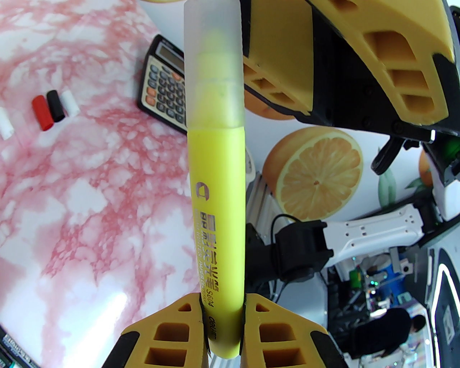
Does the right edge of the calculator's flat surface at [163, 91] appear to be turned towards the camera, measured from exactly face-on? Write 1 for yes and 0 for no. 0
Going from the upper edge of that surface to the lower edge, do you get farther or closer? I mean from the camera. Closer.
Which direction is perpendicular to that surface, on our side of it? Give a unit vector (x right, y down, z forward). x=0.83, y=-0.27, z=-0.48
